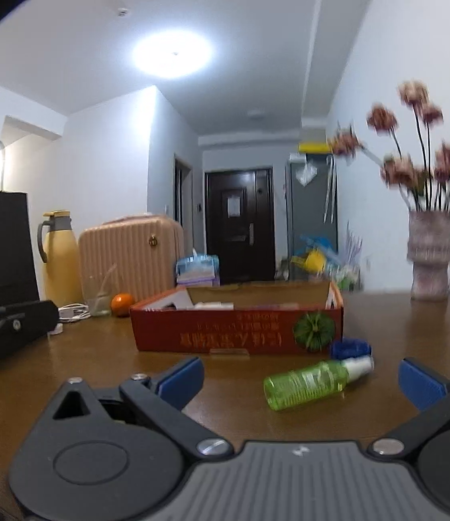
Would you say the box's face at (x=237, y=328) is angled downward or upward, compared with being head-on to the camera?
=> Down.
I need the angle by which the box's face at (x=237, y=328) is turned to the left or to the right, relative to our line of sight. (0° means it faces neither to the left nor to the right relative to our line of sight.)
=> 14 deg left.
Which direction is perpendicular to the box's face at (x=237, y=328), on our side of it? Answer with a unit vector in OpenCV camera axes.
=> [-0.28, 0.10, -0.96]
